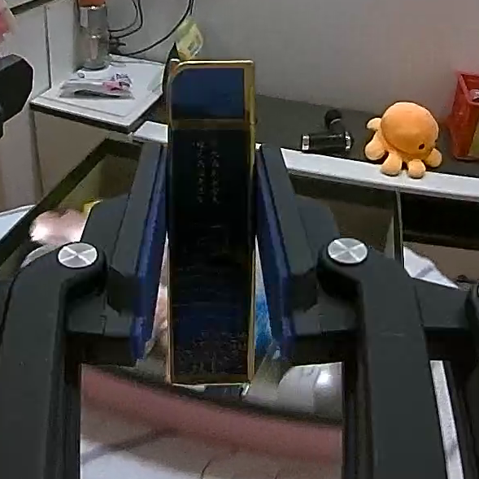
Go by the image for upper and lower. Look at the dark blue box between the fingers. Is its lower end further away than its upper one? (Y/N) Y
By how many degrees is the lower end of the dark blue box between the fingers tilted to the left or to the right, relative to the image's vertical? left by 1 degree
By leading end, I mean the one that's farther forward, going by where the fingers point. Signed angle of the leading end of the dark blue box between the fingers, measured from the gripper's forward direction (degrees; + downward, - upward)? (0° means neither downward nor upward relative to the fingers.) -62
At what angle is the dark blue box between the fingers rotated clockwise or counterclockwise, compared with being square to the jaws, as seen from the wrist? CW by 1 degree
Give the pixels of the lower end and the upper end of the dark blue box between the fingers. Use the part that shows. (208, 385) and (212, 61)
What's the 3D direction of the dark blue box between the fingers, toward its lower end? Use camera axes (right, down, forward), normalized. x=-0.01, y=0.98, z=0.18
